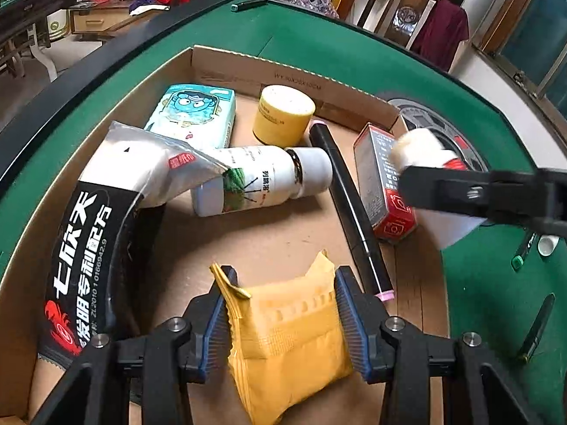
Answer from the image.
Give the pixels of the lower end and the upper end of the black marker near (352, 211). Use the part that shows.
(379, 302) and (319, 121)
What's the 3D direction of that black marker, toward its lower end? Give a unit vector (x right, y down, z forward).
x=0.17, y=0.86, z=-0.48
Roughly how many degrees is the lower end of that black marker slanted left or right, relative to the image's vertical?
Right by 18 degrees
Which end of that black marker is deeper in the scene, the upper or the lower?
Upper
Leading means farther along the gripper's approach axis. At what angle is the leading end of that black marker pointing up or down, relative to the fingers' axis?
Up by 43 degrees
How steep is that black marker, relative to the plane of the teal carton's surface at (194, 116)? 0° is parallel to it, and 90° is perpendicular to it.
2 degrees
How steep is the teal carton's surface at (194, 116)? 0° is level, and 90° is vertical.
1 degree
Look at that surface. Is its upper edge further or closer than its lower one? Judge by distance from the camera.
Further
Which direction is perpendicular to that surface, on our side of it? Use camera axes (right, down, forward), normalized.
x=0.27, y=-0.55, z=-0.79
